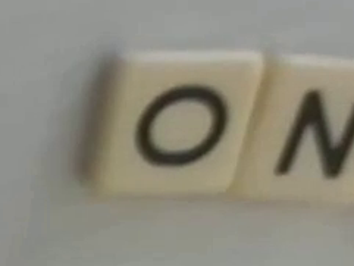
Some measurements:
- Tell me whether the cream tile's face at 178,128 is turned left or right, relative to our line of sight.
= Right.
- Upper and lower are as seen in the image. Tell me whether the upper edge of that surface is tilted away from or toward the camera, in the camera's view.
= Toward.
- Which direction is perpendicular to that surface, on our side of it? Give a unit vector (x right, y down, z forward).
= x=0.44, y=0.29, z=-0.85
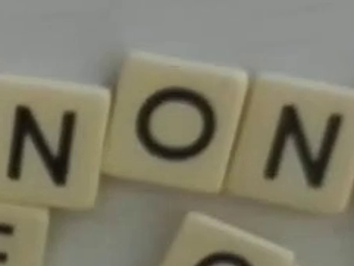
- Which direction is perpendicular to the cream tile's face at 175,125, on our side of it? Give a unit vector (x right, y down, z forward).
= x=0.13, y=0.20, z=-0.97
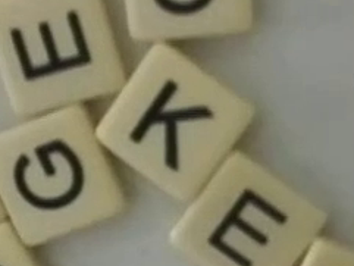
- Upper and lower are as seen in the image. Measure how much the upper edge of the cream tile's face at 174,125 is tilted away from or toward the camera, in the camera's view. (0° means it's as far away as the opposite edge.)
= Toward by 9 deg.
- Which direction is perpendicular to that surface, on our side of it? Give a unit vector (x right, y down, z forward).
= x=-0.16, y=0.16, z=-0.97
